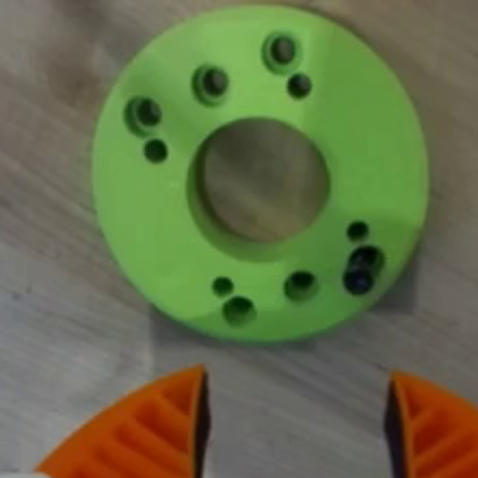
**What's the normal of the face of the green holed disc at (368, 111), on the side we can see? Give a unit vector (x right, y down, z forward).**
(-0.07, 0.27, -0.96)

